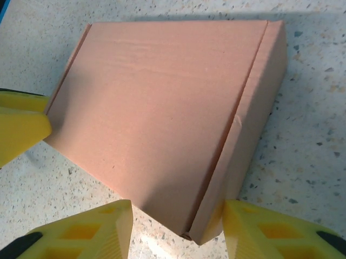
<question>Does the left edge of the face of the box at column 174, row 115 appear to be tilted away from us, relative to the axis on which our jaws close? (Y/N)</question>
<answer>Y</answer>
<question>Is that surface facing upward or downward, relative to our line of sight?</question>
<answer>Up</answer>
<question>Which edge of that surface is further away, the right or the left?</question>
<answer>Left</answer>
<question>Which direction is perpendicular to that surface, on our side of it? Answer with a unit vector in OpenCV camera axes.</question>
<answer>(-0.48, -0.29, -0.83)</answer>
